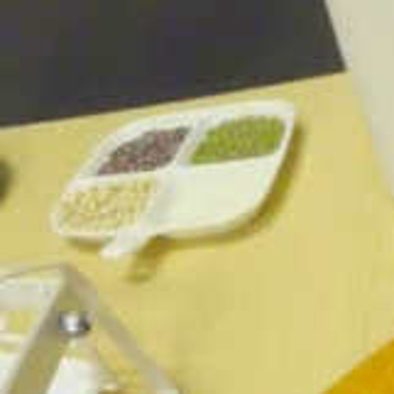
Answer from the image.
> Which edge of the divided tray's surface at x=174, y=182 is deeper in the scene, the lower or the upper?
Upper
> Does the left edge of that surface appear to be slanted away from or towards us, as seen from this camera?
Away
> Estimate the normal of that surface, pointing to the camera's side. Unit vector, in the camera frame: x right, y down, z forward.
[-0.39, -0.77, -0.50]
